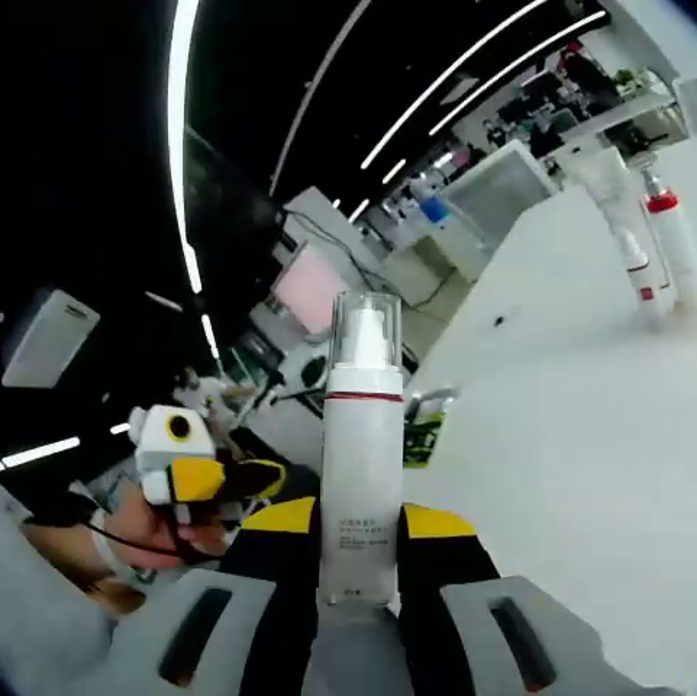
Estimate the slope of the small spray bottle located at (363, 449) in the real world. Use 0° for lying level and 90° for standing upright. 35°
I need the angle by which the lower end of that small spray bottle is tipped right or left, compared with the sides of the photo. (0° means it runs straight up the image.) 3° left
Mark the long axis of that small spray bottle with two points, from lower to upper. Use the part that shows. (354, 604) and (369, 293)
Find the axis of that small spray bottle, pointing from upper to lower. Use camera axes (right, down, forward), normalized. x=-0.06, y=0.95, z=-0.31
